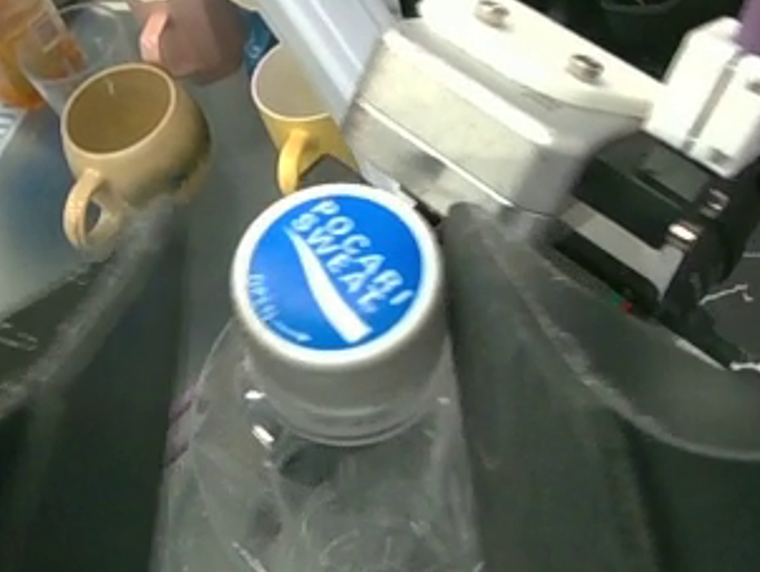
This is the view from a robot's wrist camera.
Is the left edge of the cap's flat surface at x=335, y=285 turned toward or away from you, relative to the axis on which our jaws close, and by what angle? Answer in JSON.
{"direction": "away", "degrees": 3}
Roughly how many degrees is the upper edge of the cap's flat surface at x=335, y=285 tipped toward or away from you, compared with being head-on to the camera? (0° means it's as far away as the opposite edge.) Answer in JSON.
{"direction": "away", "degrees": 26}
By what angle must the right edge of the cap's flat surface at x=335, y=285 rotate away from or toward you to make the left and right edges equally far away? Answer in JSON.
{"turn": "away", "degrees": 3}
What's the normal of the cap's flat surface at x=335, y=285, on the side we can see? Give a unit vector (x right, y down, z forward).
(0.00, -0.44, -0.90)
